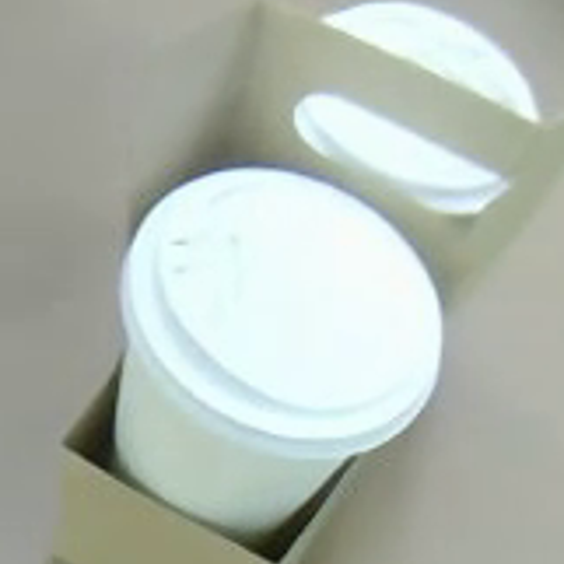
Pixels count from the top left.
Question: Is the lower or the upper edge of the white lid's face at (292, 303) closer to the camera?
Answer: Lower.

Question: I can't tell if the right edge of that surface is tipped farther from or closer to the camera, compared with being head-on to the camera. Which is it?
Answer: Farther.

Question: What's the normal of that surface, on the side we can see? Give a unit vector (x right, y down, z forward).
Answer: [0.26, -0.47, -0.85]

